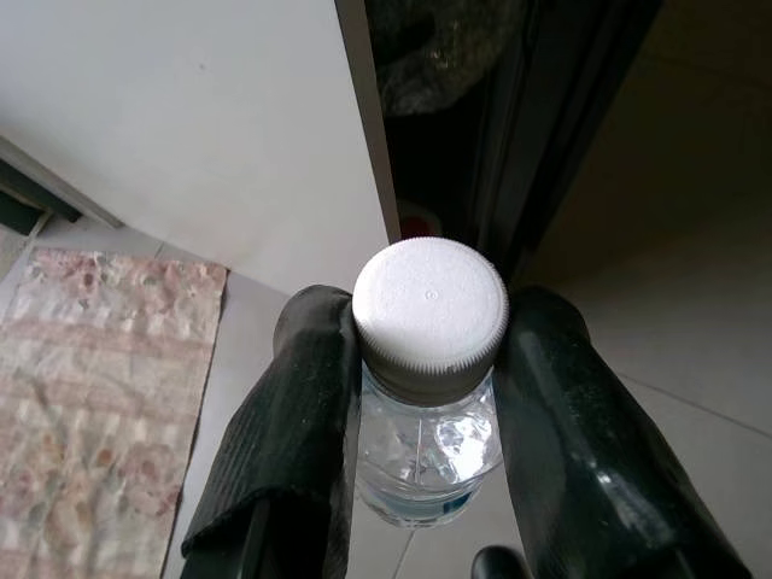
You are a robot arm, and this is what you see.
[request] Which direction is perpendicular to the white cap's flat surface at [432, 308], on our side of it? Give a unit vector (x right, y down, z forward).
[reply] x=-0.04, y=-0.55, z=-0.83
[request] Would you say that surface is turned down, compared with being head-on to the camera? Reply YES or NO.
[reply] NO
